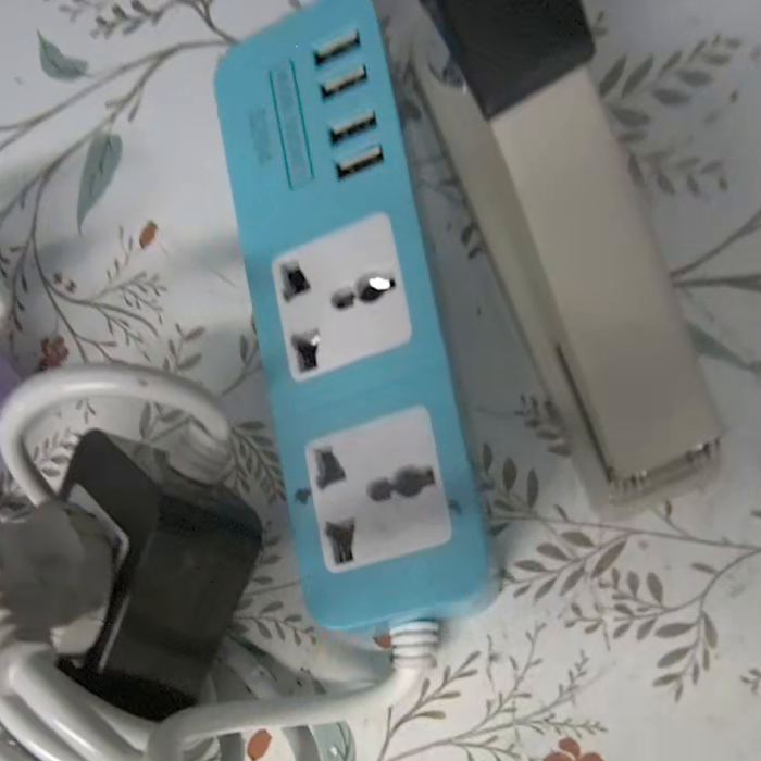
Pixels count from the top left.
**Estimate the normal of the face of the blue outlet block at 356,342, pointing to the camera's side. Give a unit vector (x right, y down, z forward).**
(-0.27, -0.34, -0.90)

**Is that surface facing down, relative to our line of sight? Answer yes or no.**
No

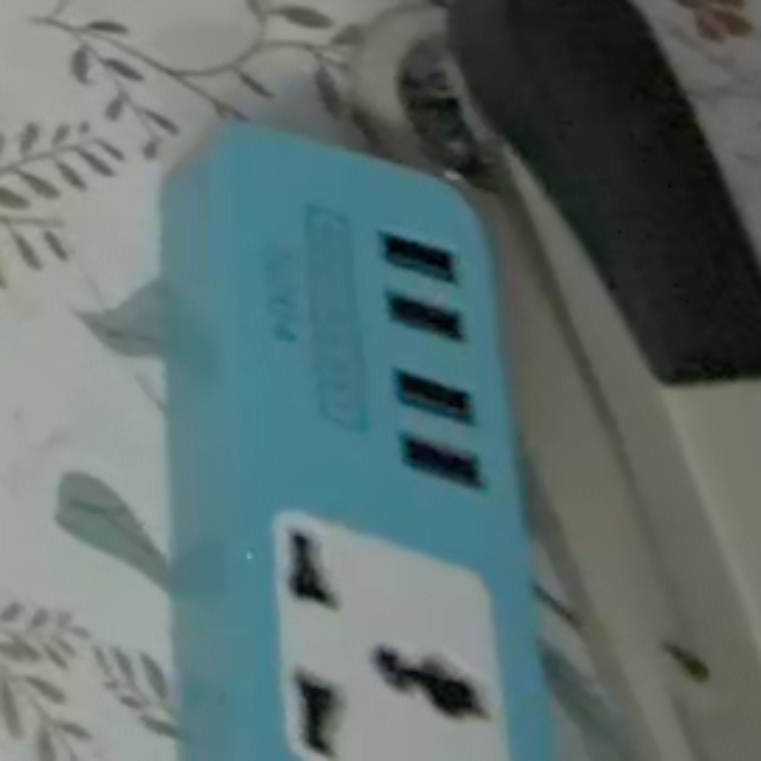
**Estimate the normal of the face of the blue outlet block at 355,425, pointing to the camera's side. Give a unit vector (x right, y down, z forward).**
(0.37, -0.22, -0.90)

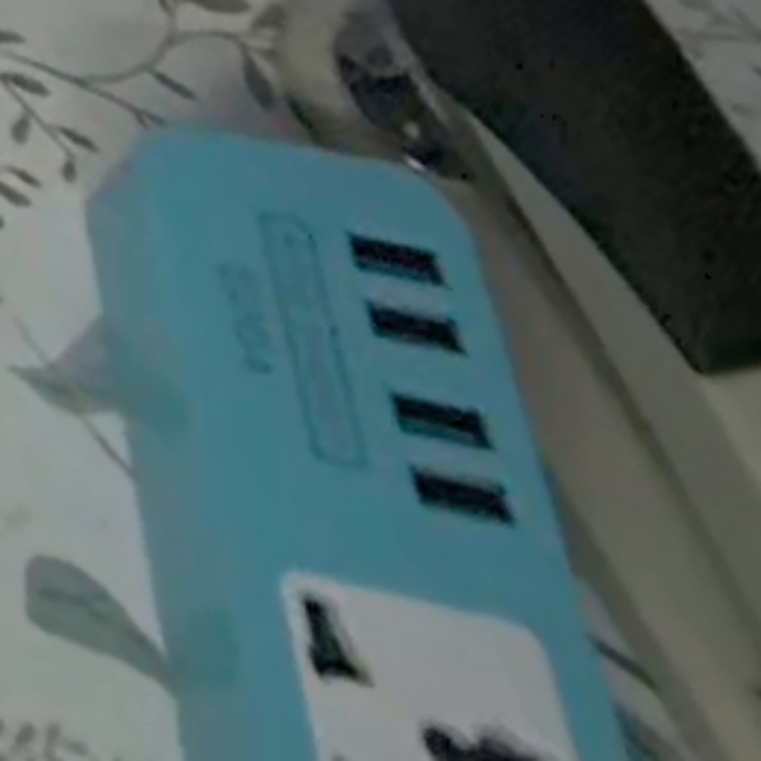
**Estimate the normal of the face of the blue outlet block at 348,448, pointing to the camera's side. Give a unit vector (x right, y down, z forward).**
(0.36, -0.29, -0.89)

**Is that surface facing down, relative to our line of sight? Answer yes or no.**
No

